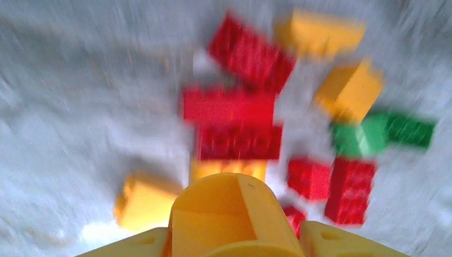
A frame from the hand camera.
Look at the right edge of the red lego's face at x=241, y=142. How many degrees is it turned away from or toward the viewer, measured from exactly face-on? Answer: 20° away
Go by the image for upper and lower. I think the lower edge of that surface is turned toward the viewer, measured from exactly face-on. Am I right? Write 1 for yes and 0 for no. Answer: 0
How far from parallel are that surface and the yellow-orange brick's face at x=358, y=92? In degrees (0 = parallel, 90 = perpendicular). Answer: 3°
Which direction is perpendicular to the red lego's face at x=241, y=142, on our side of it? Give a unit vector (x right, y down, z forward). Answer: (0.29, 0.18, -0.94)
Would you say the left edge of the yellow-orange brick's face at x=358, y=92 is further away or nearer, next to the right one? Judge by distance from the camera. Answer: Nearer
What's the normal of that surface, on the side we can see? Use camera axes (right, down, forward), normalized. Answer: (0.29, 0.13, -0.95)
